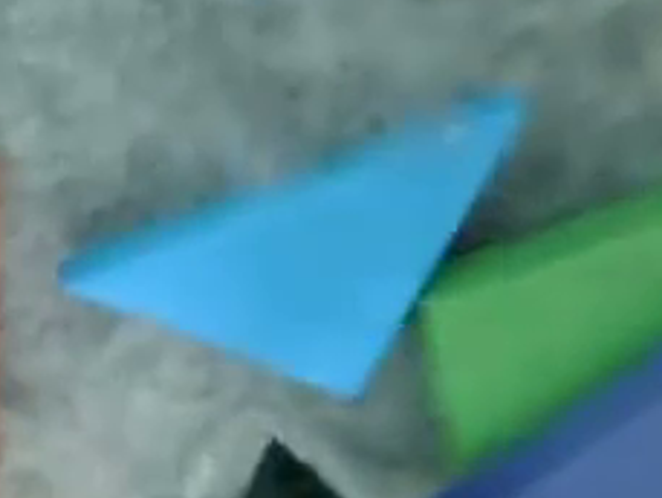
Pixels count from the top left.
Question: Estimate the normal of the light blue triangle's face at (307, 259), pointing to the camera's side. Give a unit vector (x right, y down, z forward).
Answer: (0.23, 0.26, -0.94)

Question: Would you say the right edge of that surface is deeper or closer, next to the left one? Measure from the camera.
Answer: Deeper

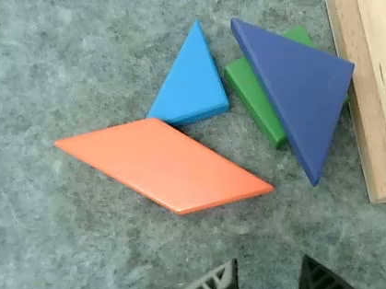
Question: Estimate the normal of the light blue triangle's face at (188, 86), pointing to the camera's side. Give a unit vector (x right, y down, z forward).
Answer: (-0.11, -0.36, -0.92)

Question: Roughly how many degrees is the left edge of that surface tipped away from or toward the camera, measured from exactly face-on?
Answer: Away by 8°

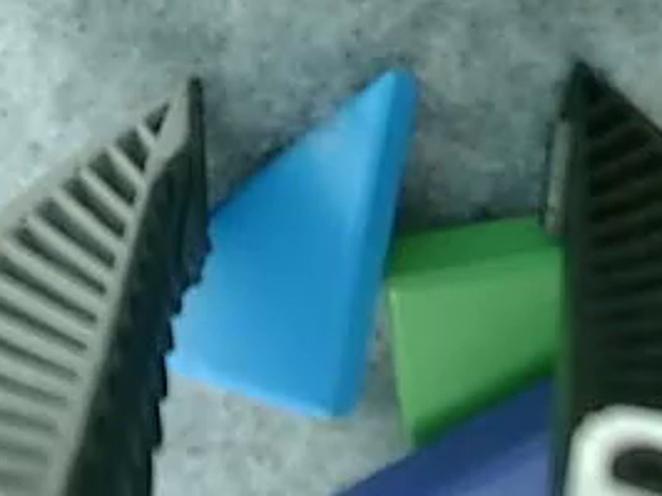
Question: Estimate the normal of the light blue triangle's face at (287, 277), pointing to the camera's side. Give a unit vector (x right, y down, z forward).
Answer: (-0.33, 0.30, -0.90)

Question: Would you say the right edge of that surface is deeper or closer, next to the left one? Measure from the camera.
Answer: Closer

